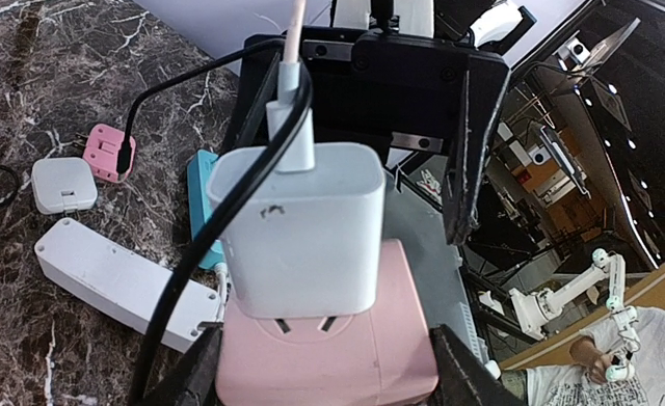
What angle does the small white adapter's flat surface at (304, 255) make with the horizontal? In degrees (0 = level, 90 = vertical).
79°
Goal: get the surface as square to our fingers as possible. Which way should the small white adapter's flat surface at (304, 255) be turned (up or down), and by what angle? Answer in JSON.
{"turn": "up", "degrees": 2}
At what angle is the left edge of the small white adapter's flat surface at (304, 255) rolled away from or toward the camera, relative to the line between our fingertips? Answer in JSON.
{"direction": "toward", "degrees": 5}
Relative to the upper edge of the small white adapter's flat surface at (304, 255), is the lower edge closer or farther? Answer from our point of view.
Farther
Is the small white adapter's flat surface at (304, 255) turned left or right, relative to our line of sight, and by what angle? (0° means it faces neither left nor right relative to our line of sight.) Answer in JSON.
{"direction": "right", "degrees": 3}
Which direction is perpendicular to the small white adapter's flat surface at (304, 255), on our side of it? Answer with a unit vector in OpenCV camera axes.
[0.10, 0.54, -0.83]
